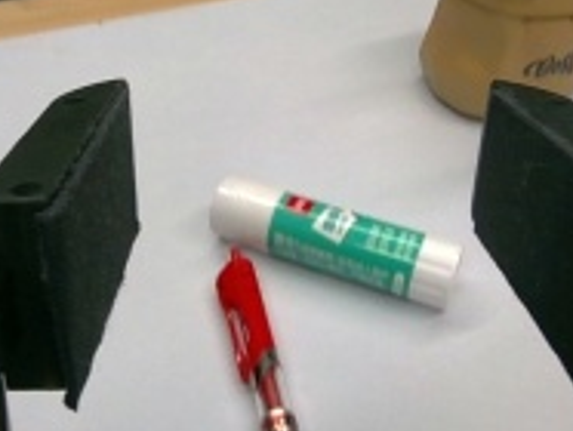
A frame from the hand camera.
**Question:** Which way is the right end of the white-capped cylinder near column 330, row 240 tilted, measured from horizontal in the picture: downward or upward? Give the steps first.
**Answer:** Ends: right column 454, row 279; left column 212, row 201
Result: down

